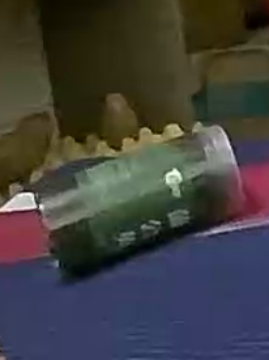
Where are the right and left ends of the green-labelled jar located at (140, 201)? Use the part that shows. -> (238, 168) and (43, 236)
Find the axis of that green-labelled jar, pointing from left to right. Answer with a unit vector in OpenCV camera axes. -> [0.95, -0.28, 0.12]
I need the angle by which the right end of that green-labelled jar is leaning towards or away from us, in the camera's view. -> 7° away
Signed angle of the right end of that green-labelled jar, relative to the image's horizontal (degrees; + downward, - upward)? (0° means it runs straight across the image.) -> -19
